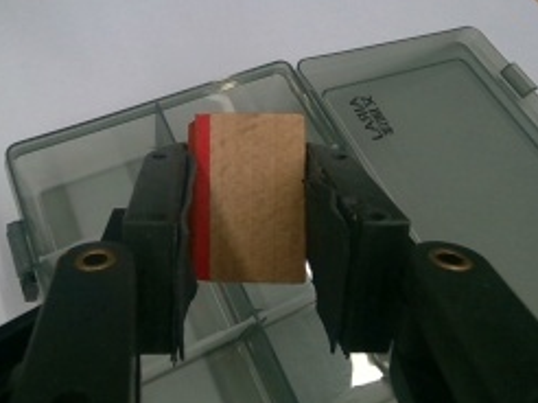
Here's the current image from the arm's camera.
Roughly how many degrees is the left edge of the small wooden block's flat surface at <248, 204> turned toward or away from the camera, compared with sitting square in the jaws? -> toward by 1°
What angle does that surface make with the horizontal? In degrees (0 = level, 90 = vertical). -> 28°
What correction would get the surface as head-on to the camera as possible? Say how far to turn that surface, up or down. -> turn it up by 6°
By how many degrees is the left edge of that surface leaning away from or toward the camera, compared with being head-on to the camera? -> toward by 7°
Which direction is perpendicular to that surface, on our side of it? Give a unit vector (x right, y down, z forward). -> x=0.16, y=0.09, z=-0.98
